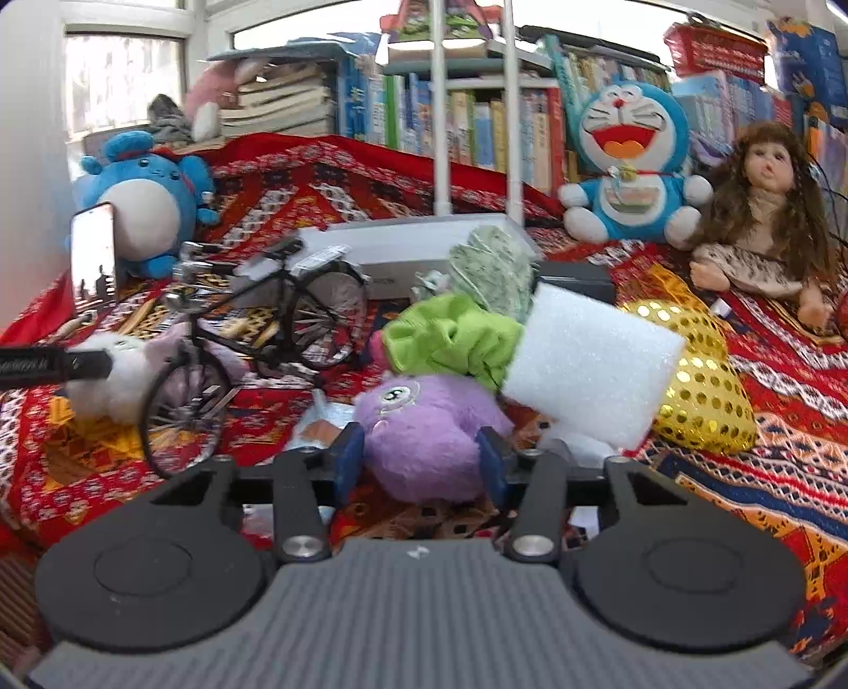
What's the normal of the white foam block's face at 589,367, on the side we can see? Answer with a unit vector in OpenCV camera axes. [-0.53, -0.06, -0.85]
